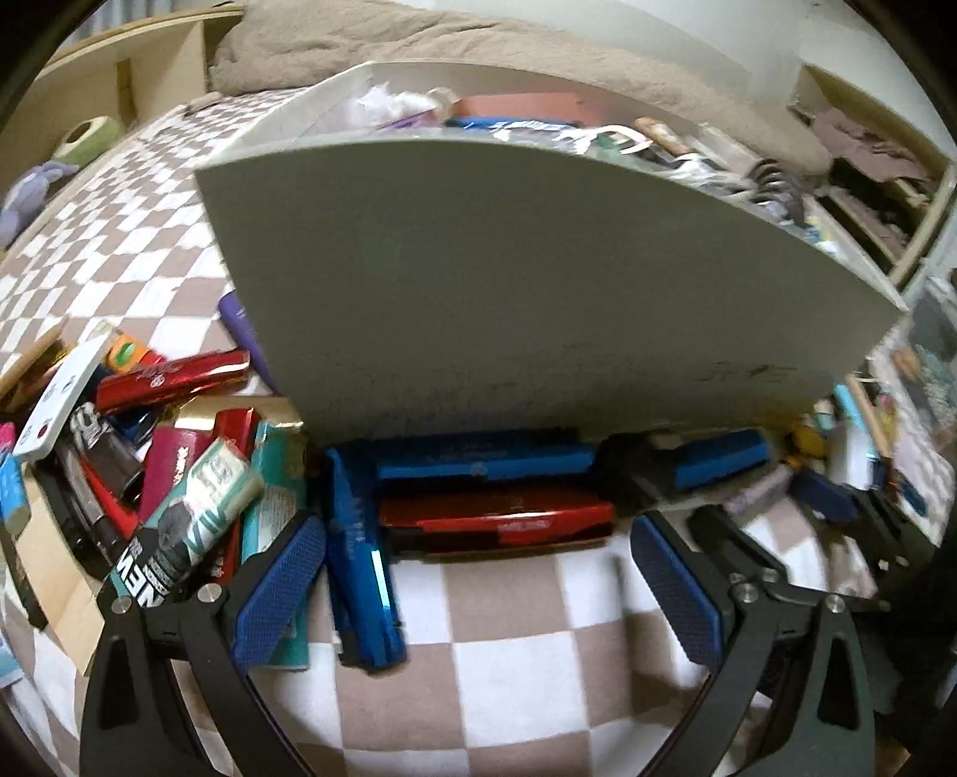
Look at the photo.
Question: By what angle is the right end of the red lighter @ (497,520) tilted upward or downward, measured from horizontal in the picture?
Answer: 5 degrees up

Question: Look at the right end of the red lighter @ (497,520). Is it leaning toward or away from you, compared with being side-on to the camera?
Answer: away

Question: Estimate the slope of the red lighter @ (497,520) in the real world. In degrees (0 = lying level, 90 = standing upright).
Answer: 3 degrees

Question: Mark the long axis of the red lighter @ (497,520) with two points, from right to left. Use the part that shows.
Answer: (614,506) and (380,526)

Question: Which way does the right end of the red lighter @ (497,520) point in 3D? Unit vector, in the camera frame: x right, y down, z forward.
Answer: [0.99, -0.04, 0.12]

